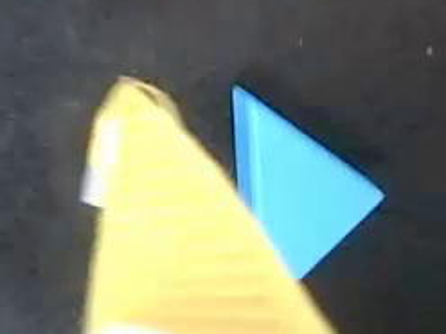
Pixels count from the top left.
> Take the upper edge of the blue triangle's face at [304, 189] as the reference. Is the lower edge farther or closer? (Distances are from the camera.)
Farther.
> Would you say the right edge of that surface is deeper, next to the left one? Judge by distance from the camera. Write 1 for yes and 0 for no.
1
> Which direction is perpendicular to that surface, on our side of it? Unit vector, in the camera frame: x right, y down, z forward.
x=0.33, y=0.43, z=-0.84
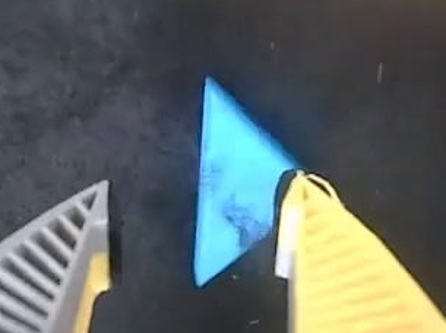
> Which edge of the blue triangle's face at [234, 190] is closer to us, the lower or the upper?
Upper.
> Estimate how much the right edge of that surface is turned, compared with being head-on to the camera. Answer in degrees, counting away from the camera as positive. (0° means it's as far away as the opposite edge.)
3
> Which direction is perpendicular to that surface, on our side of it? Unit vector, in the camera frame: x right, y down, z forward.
x=0.02, y=0.51, z=-0.86
